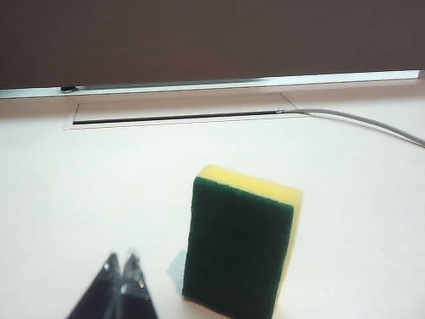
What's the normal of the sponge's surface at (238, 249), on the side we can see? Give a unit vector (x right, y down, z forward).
[-0.36, 0.31, -0.88]

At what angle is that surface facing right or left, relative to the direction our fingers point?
26° left

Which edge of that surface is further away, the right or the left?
The left edge

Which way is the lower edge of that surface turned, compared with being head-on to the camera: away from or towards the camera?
Away from the camera

